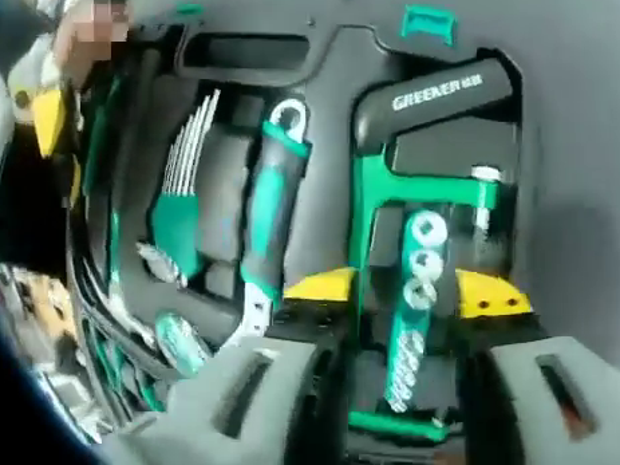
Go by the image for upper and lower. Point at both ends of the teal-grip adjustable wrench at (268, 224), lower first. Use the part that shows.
(258, 351) and (295, 98)
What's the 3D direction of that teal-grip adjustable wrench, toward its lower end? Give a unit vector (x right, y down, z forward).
x=-0.17, y=0.97, z=0.16
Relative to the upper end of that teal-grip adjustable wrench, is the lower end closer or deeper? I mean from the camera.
deeper
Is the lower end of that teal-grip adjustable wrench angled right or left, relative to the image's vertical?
left
